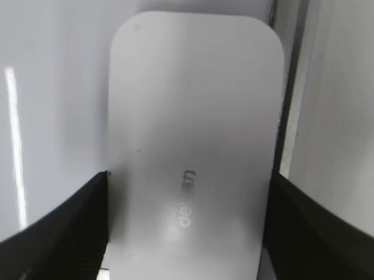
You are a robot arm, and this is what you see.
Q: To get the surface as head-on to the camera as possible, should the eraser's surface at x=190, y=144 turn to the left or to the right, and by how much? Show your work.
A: Normal (right, down, forward): [-0.05, 0.20, -0.98]
Result: Turn it 2 degrees right.
